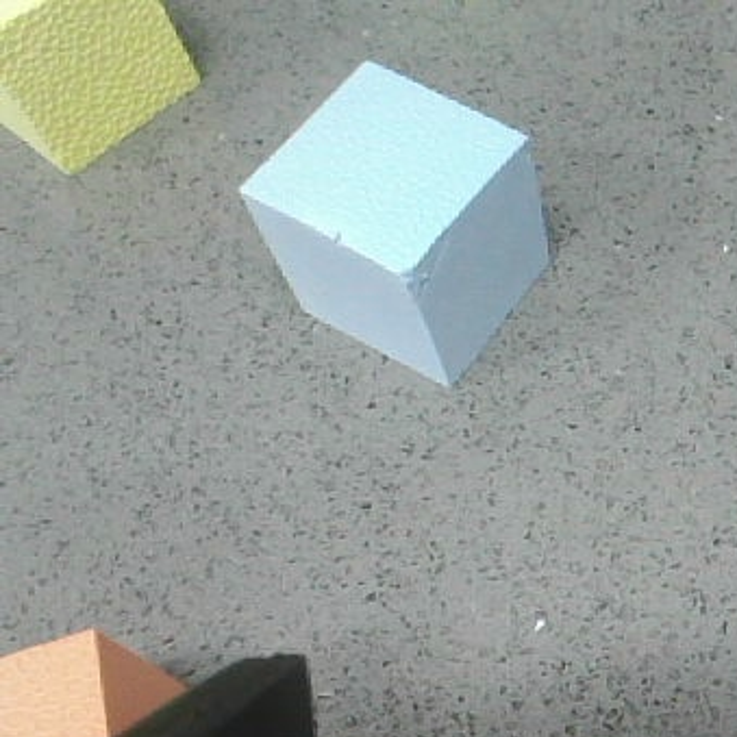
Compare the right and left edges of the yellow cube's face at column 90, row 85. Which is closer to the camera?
Left.

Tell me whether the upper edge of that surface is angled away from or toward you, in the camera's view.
Toward.

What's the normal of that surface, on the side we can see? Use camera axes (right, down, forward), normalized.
(0.66, 0.53, -0.53)

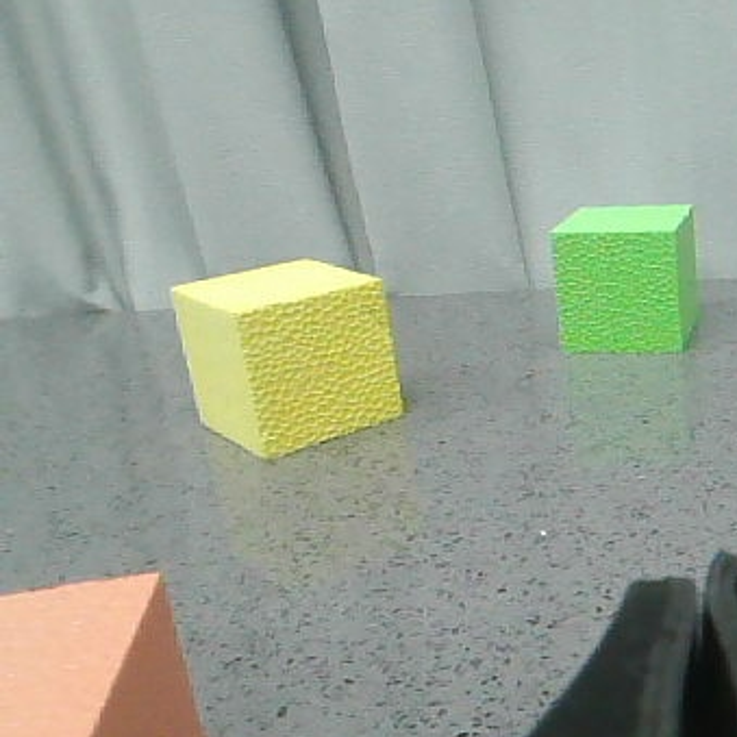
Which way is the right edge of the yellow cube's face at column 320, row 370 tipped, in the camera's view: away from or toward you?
Away.

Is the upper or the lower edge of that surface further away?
Lower.

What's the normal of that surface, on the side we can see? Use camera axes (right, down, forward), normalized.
(0.48, 0.22, -0.85)

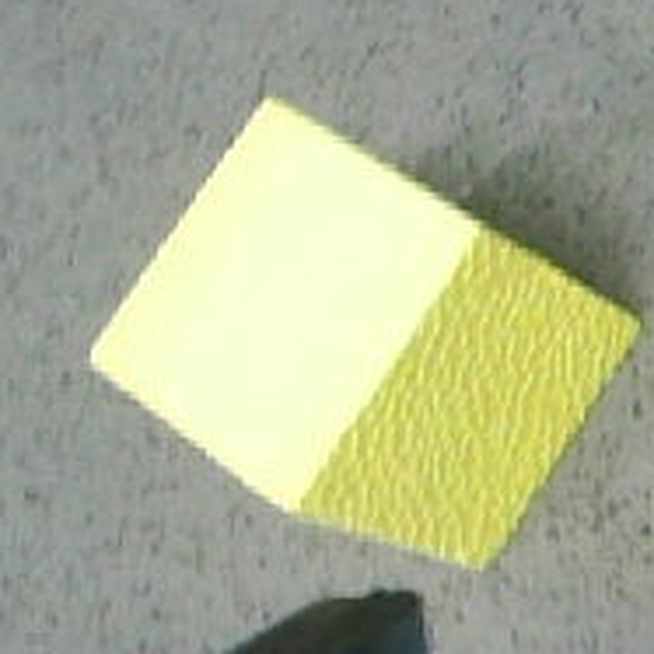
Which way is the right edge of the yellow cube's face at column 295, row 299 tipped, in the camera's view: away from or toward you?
Toward.

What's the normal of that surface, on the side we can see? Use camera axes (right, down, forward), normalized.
(-0.60, -0.31, -0.73)

